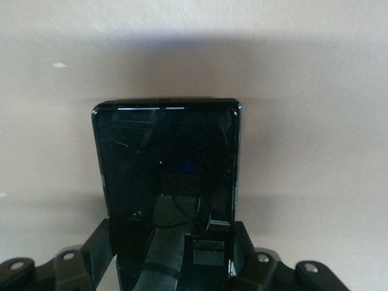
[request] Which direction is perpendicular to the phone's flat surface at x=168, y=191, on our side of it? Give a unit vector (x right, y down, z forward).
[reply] x=-0.03, y=0.32, z=-0.95
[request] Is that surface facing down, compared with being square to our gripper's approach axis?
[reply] Yes.
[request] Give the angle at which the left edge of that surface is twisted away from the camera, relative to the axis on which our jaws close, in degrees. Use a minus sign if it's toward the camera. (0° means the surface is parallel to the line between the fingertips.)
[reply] 3
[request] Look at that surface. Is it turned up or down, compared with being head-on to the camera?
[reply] Down.
